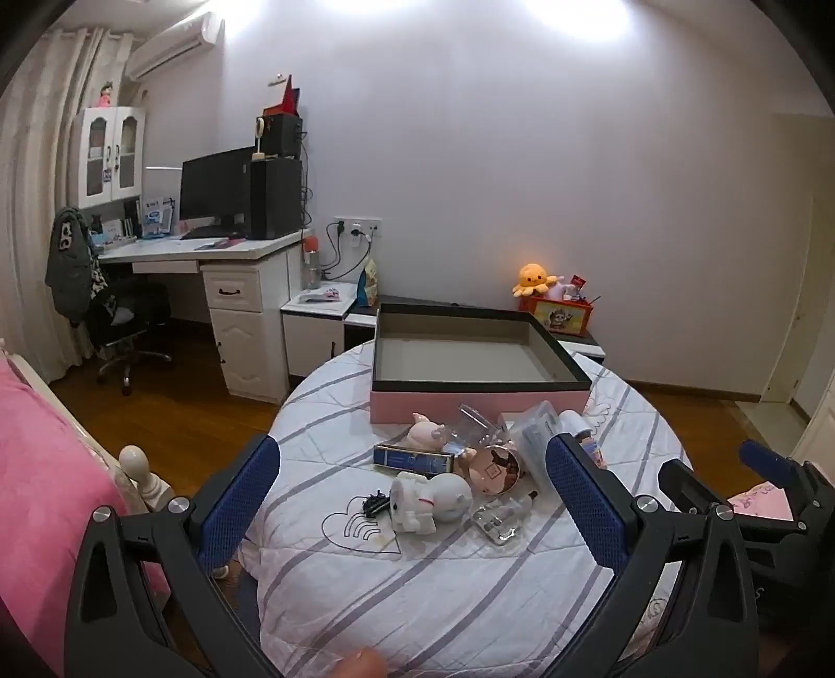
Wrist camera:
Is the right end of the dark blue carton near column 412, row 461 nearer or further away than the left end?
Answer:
nearer
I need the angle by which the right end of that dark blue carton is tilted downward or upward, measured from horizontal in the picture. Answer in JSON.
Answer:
{"direction": "down", "degrees": 10}
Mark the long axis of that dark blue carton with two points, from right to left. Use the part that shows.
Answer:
column 453, row 468 and column 372, row 454
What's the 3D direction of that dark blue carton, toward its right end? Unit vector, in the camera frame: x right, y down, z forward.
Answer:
x=0.94, y=0.04, z=-0.33
